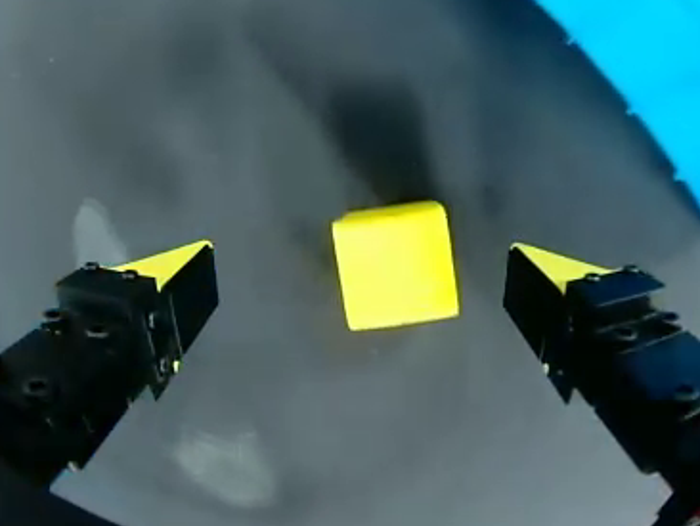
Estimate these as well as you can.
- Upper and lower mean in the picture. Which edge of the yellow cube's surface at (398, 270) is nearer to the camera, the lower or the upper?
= upper
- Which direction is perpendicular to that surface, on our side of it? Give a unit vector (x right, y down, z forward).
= (-0.11, 0.22, -0.97)
